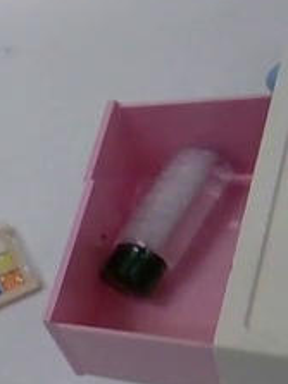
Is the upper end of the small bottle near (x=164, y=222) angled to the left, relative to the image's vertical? no
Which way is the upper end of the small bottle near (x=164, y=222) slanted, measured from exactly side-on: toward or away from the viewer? away
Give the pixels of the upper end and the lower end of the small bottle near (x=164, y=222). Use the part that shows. (x=212, y=151) and (x=119, y=289)
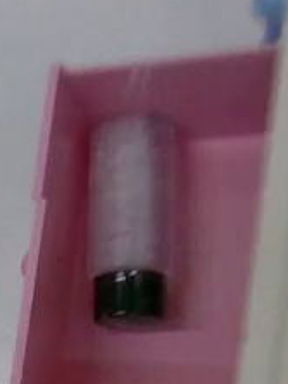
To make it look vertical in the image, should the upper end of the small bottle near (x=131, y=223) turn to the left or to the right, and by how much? turn it 2° left
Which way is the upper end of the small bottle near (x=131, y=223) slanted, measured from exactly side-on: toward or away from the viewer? away
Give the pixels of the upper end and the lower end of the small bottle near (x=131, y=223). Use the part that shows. (x=135, y=115) and (x=127, y=326)
